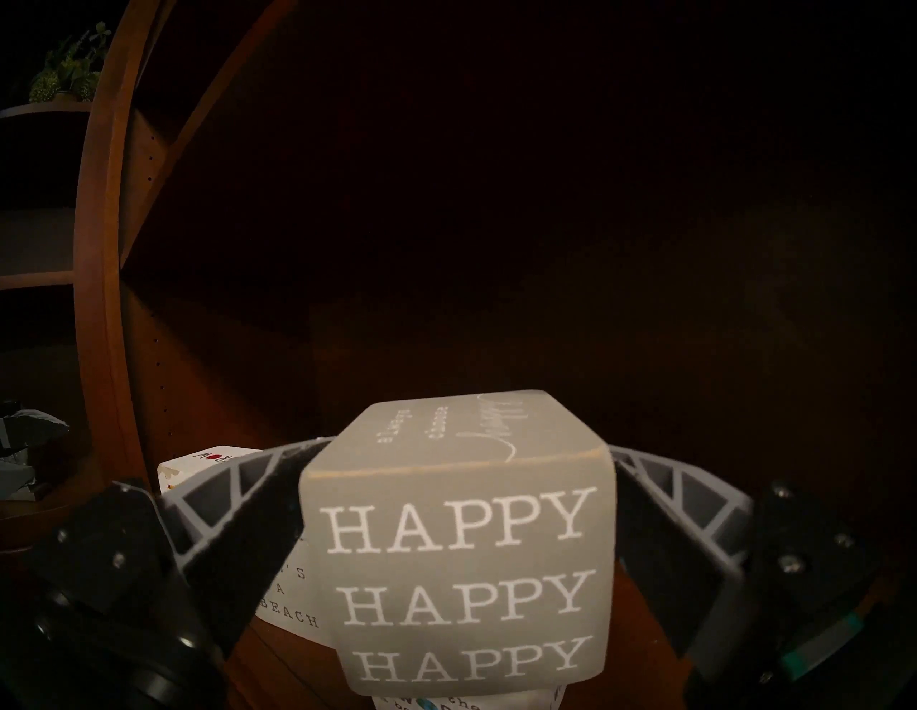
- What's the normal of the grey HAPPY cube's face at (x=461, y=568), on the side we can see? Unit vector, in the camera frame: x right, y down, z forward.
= [0.00, 0.06, -1.00]
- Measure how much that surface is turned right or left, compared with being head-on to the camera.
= 0 degrees
